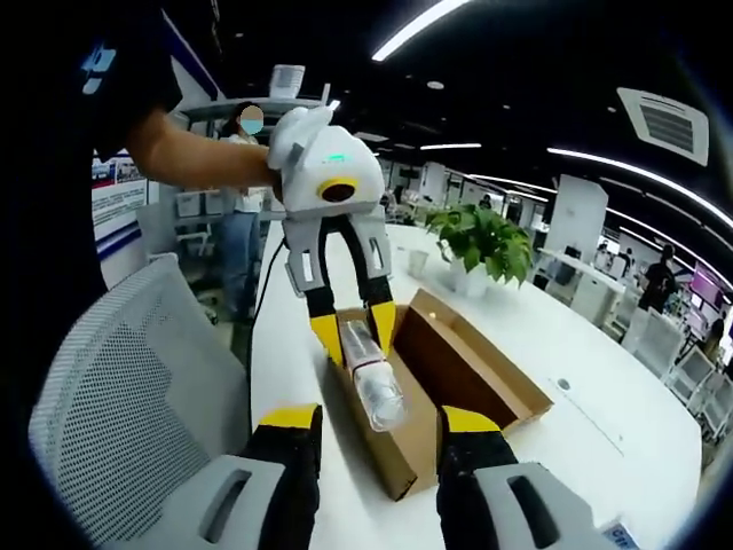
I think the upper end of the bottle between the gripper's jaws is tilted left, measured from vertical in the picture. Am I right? yes
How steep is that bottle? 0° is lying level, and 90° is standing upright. 2°
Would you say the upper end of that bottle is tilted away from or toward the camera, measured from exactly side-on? away
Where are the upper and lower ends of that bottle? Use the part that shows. (348,320) and (393,428)
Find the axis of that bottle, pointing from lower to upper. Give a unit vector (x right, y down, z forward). [-0.26, -0.36, 0.90]
